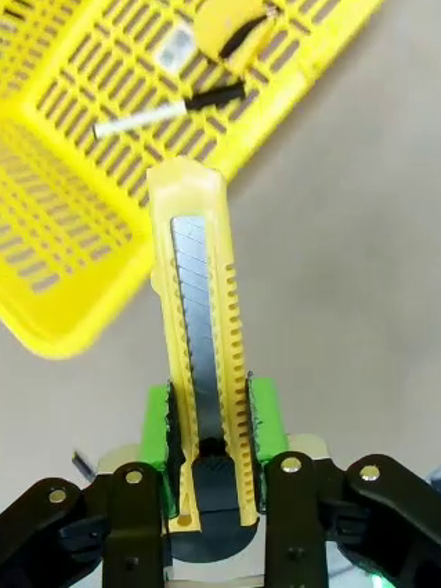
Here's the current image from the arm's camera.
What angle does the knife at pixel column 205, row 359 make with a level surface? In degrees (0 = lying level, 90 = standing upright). 0°.
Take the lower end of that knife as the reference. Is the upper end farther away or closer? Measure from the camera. Closer.
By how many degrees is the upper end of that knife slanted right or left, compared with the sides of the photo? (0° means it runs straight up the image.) 6° left.
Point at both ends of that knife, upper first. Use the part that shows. column 182, row 157 and column 228, row 561
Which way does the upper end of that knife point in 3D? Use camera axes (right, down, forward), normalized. x=-0.10, y=-0.97, z=-0.23
